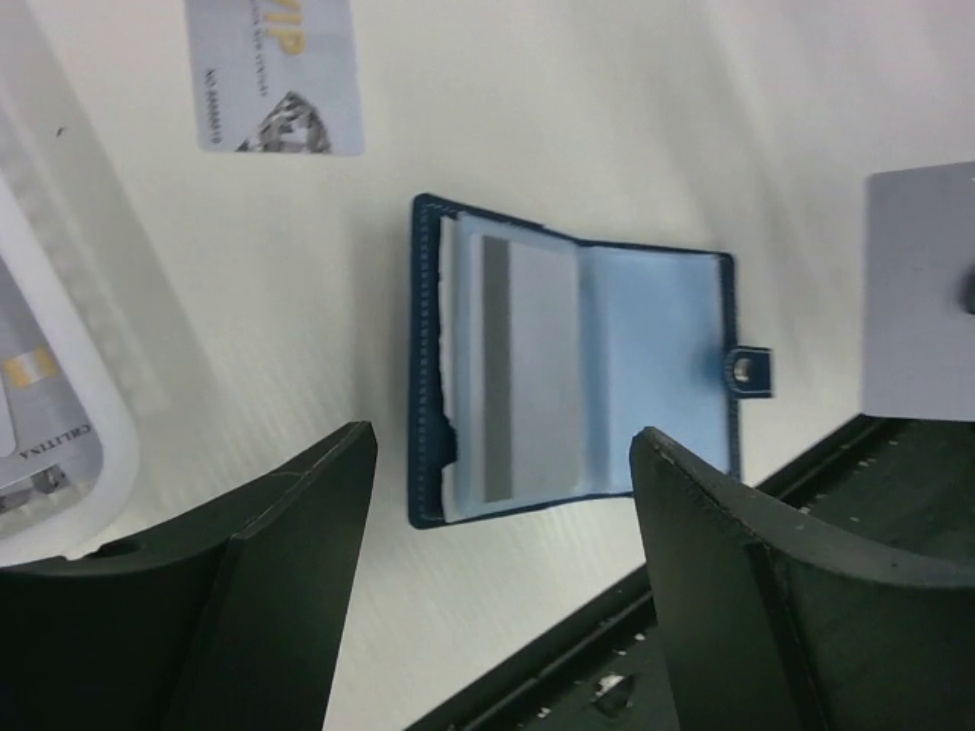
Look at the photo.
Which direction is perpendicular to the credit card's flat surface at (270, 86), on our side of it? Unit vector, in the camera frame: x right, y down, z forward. [0.35, -0.07, -0.93]
